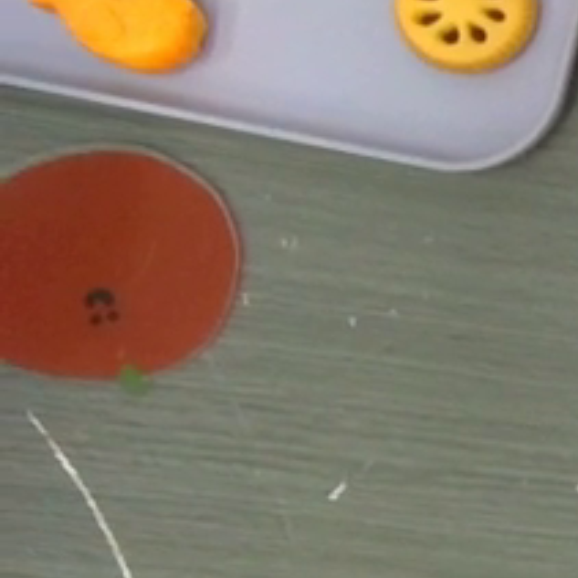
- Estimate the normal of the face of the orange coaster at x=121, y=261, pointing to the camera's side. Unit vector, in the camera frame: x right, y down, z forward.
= [-0.47, -0.05, -0.88]
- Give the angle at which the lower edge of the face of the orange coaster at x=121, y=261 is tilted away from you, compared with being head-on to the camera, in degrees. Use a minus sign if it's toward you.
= -4
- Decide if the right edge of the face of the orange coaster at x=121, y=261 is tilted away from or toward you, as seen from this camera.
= toward
